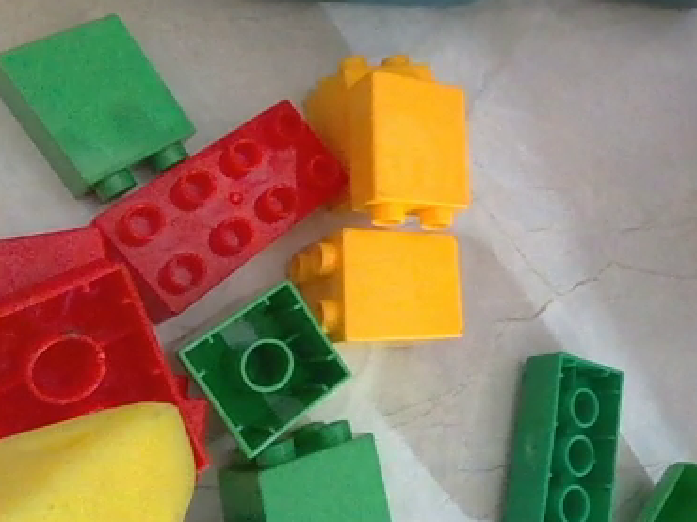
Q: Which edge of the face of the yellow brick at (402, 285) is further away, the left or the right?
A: The right edge.
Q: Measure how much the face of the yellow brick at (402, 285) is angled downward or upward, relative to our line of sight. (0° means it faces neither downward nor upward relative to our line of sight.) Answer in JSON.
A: {"direction": "up", "degrees": 8}
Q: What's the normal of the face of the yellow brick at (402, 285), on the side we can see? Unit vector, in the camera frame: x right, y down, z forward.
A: (0.42, -0.15, -0.90)
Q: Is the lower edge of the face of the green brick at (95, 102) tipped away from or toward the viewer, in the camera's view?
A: Toward.
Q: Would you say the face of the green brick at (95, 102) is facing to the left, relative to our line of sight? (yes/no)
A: No.
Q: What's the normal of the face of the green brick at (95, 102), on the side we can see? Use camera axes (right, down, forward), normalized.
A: (0.41, -0.17, -0.90)
